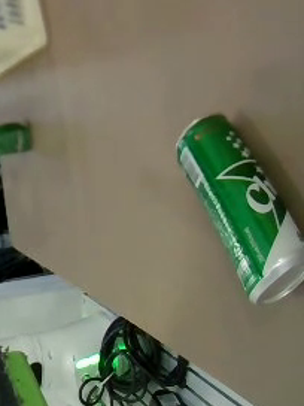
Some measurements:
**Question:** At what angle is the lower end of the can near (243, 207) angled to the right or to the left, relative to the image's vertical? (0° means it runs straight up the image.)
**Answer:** to the right by 29 deg

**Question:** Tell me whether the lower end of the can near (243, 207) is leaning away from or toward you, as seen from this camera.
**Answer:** toward me

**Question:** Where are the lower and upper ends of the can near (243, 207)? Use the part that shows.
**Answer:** (286, 294) and (193, 123)

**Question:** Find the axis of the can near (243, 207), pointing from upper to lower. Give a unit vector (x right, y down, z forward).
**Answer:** [0.39, 0.76, -0.52]

